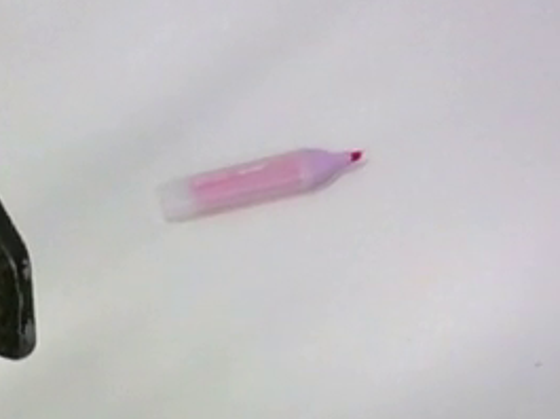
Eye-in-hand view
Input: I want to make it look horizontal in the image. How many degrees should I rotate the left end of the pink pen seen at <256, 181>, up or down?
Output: Turn it 13° up.
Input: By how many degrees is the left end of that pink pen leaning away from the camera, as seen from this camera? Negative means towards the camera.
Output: -4
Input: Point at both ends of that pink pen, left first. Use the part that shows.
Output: <160, 204> and <362, 157>
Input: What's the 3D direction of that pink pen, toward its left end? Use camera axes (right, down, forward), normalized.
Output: (-0.98, 0.18, -0.08)
